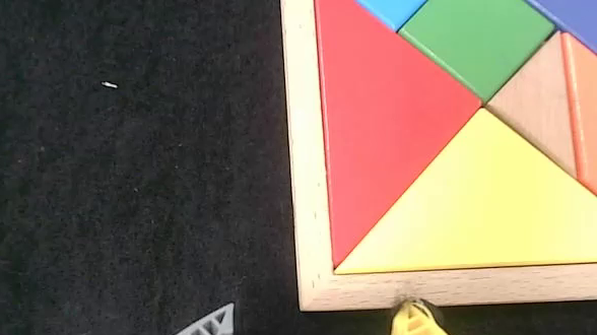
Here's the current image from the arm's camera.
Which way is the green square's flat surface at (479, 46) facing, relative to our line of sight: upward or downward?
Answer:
upward
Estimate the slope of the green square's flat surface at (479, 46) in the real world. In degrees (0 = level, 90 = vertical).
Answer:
1 deg
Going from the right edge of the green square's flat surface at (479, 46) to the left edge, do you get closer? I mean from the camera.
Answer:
yes
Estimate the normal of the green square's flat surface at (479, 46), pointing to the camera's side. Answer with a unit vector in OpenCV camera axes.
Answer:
(0.07, -0.30, -0.95)
